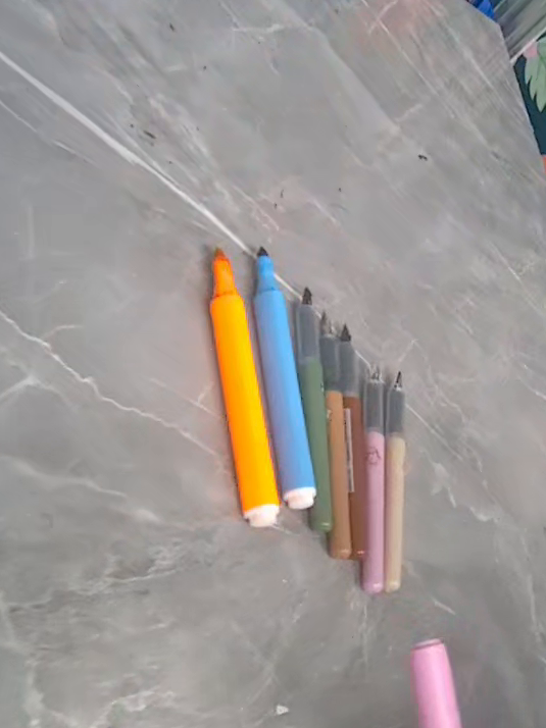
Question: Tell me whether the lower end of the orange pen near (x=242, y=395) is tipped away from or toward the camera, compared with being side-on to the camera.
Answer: toward

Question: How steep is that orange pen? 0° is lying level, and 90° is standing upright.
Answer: 1 degree

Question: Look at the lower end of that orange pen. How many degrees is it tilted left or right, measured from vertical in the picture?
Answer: right by 10 degrees

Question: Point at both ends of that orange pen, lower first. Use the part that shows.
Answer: (x=264, y=528) and (x=218, y=250)

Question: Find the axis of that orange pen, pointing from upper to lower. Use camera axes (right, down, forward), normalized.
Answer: [0.15, 0.88, -0.46]

